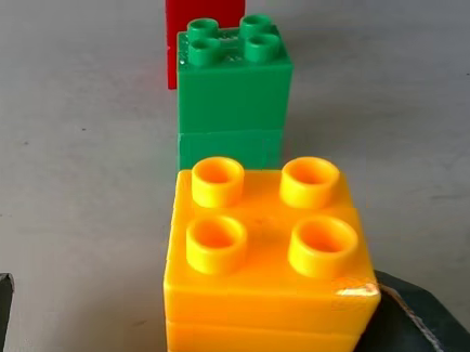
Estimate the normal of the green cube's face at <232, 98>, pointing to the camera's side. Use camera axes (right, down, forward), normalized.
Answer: [0.12, 0.53, -0.84]
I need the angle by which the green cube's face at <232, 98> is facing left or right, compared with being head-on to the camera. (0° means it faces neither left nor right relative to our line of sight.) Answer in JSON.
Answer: {"direction": "right", "degrees": 8}
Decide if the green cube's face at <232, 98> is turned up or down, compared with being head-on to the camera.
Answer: Down
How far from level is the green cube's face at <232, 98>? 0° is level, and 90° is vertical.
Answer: 86°
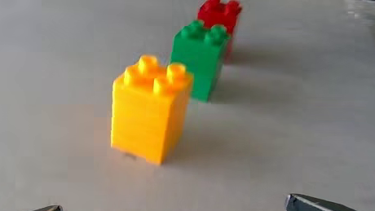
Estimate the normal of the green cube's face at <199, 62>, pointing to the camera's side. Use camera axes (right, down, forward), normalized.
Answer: [-0.20, 0.32, -0.93]
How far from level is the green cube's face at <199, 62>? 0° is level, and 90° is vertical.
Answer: 82°
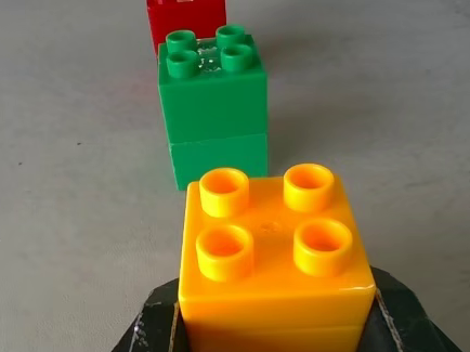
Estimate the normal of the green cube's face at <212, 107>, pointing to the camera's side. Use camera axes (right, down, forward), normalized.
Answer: [0.10, 0.57, -0.81]
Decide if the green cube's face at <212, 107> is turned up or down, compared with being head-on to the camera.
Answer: Down
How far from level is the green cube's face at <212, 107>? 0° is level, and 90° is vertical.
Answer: 89°
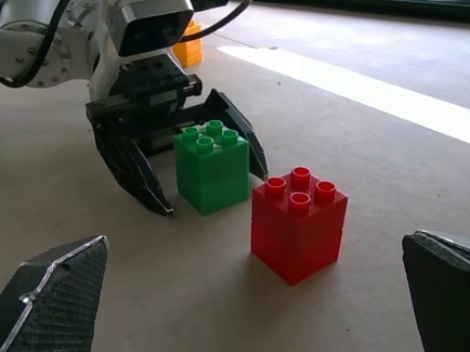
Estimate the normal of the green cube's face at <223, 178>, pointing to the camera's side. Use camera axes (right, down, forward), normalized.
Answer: [0.53, 0.38, -0.76]
